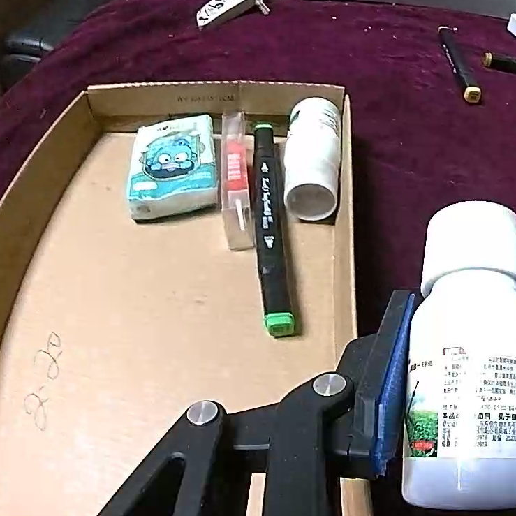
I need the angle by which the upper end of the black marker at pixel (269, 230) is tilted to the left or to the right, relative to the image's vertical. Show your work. Ends: upper (265, 123); lower (281, 336)
Result: to the left by 4°
